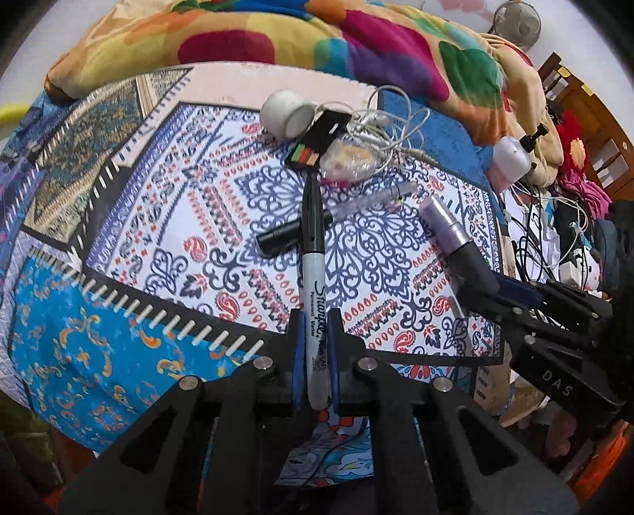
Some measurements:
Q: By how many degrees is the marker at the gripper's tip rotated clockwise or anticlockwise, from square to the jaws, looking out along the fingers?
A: Anticlockwise by 2°.
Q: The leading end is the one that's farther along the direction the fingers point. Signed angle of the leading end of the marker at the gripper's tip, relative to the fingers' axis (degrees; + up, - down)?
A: 56
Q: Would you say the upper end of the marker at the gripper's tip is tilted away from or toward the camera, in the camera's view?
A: Away from the camera.
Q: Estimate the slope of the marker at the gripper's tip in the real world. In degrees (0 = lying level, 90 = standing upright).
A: 1°.
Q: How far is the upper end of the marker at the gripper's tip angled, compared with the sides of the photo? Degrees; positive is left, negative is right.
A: 2
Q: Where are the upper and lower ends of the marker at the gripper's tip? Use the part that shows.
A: [311, 172] and [317, 409]
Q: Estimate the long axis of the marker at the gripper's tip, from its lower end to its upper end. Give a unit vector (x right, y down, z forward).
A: (-0.03, -0.95, 0.31)
